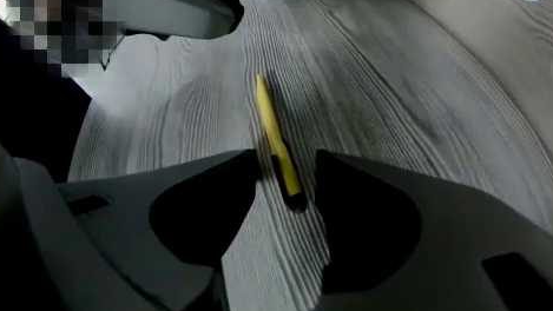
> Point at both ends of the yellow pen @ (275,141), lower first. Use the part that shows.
(299,211) and (256,75)
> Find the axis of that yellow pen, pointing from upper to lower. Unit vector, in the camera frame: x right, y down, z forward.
(0.28, 0.91, -0.29)
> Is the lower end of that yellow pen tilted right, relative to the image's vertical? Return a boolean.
true
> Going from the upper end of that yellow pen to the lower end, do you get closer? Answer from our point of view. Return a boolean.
true
